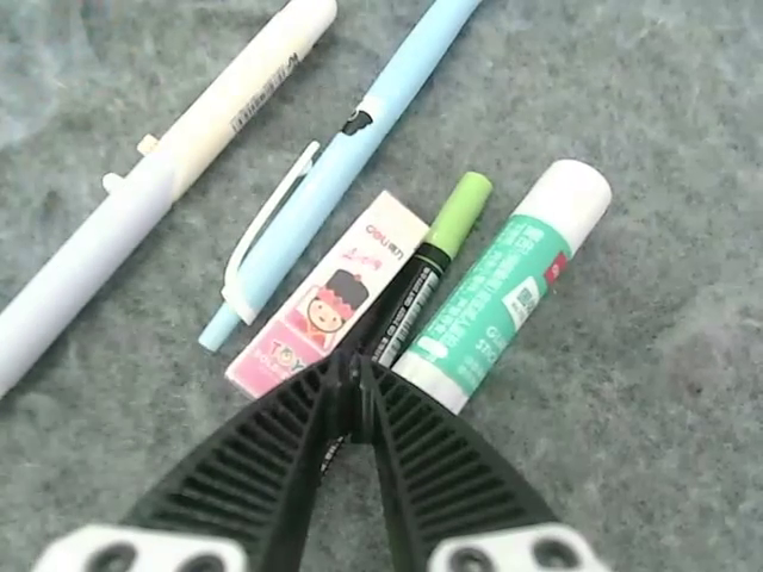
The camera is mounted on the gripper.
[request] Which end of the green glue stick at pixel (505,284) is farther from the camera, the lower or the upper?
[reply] the upper end
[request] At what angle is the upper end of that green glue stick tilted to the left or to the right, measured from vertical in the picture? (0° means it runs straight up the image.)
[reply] to the right by 36°
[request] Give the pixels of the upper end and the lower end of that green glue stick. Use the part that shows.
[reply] (590,166) and (425,394)
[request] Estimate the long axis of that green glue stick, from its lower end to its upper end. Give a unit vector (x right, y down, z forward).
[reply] (0.60, -0.75, 0.28)
